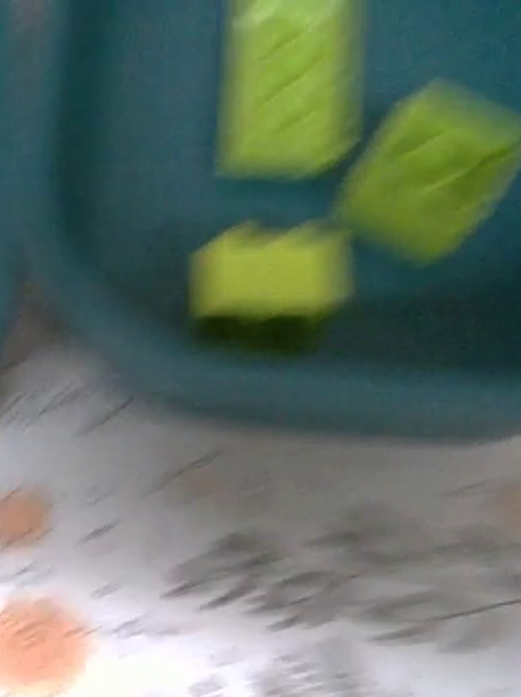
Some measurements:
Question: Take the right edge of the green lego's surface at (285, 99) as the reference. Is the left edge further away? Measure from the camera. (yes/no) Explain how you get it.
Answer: Normal (right, down, forward): [0.19, -0.39, -0.90]
Result: No

